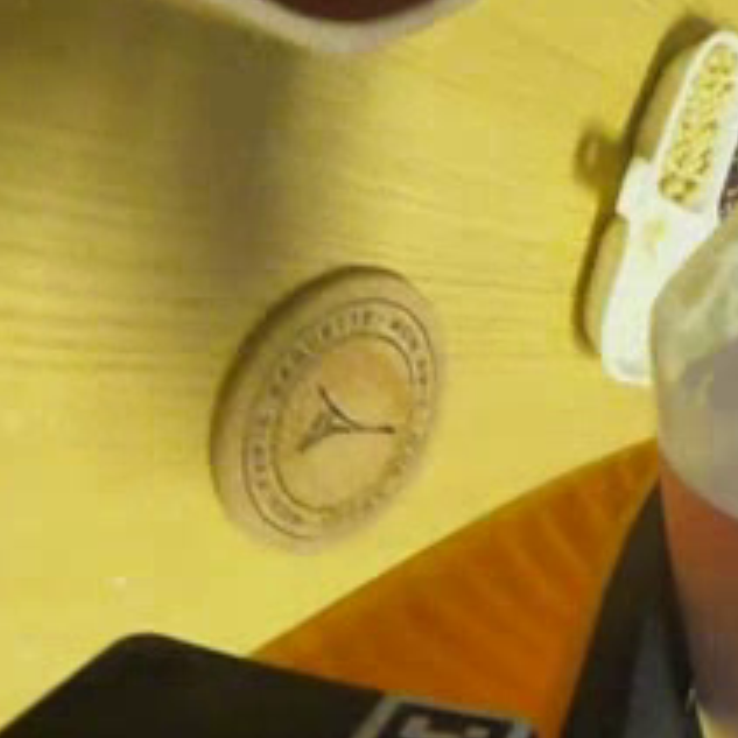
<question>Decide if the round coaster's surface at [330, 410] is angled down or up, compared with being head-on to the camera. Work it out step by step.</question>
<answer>Normal (right, down, forward): x=0.74, y=0.23, z=-0.64
Result: down</answer>
